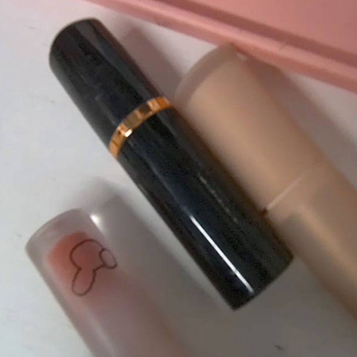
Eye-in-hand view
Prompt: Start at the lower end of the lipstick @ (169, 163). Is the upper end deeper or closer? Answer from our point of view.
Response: Deeper.

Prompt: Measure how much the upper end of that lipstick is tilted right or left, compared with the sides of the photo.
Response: 38 degrees left.

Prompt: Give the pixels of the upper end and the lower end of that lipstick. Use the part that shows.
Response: (64, 28) and (266, 287)

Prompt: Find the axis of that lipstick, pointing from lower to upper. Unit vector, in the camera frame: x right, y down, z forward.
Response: (-0.63, -0.75, 0.21)

